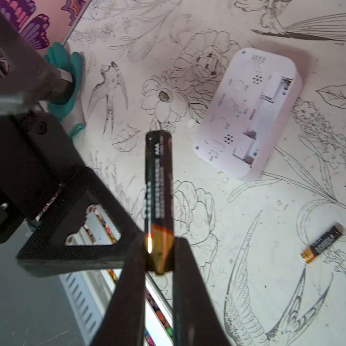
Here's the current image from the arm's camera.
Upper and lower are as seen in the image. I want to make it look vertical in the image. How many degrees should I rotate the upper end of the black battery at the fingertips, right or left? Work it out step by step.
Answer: Ends: upper <158, 130>; lower <158, 274>
Result: 0°
